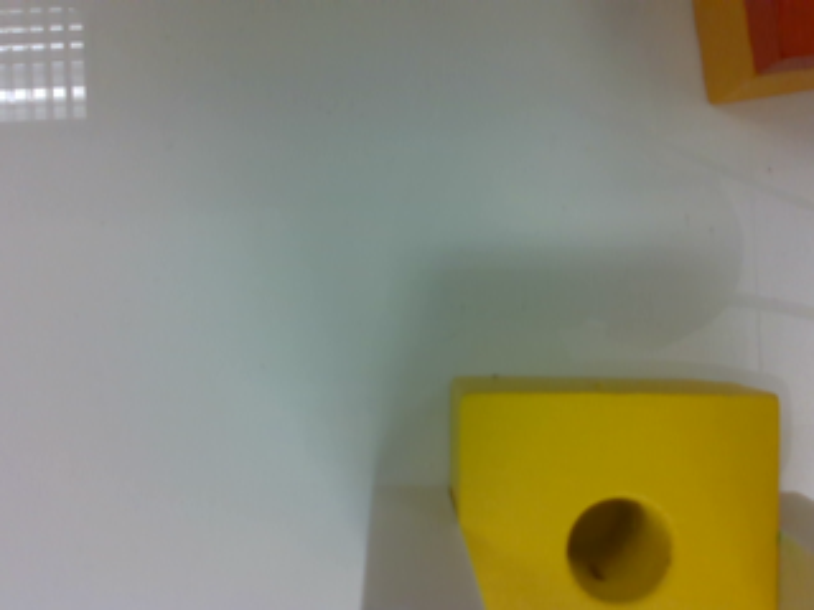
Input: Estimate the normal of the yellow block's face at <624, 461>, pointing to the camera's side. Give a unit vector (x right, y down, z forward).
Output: (0.00, 0.03, -1.00)
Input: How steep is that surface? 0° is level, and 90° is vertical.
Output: 1°
